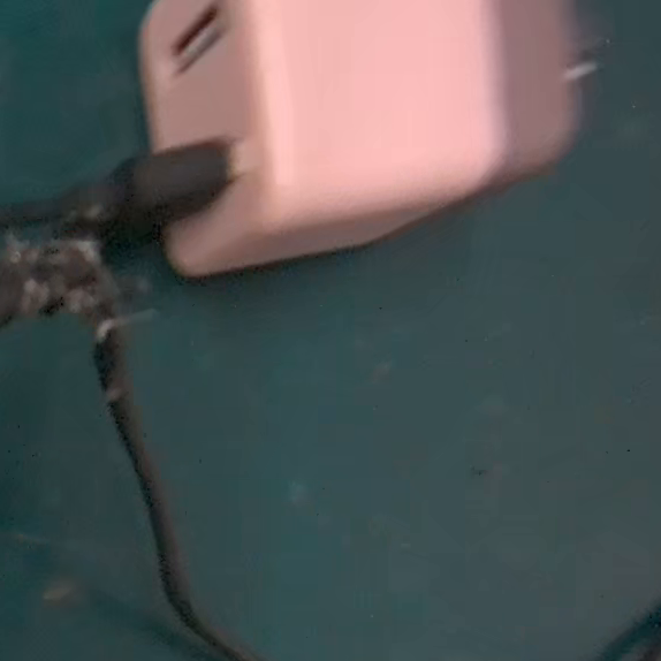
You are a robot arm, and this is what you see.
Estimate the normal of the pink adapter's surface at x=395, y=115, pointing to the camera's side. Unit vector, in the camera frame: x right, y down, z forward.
x=0.65, y=-0.18, z=-0.74

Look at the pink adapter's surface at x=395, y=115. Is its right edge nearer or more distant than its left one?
More distant

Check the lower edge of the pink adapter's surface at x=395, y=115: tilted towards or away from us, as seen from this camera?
Towards

